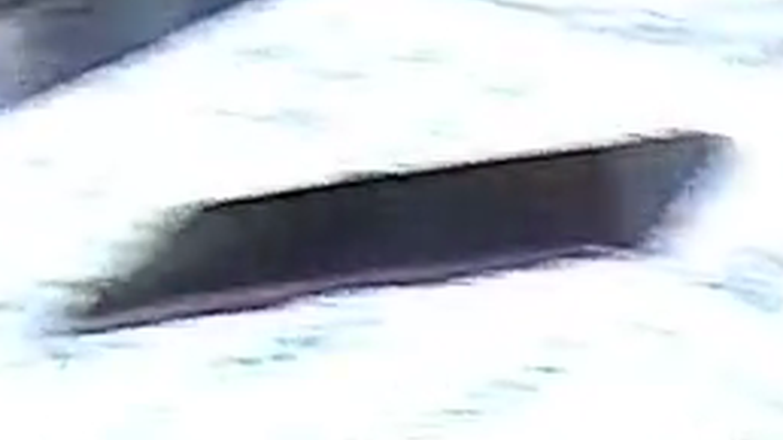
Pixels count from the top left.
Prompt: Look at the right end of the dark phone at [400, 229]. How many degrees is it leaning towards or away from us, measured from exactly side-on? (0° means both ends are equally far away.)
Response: 24 degrees towards us.

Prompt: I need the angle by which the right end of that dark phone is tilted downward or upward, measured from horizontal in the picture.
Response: 9 degrees upward.

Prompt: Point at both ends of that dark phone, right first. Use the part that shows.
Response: [733, 185] and [72, 288]

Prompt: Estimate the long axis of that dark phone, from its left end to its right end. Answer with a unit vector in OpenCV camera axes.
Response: [0.91, -0.11, -0.40]

